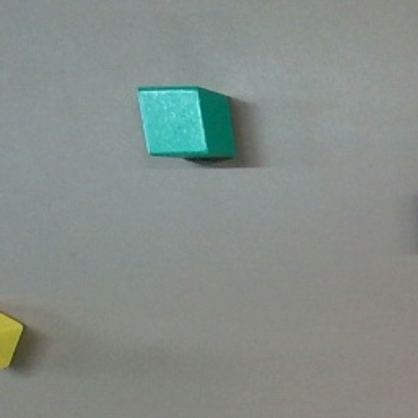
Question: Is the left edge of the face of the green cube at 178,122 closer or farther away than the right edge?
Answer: farther away

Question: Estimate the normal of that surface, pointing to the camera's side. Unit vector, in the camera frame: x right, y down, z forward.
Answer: (-0.44, 0.08, -0.89)

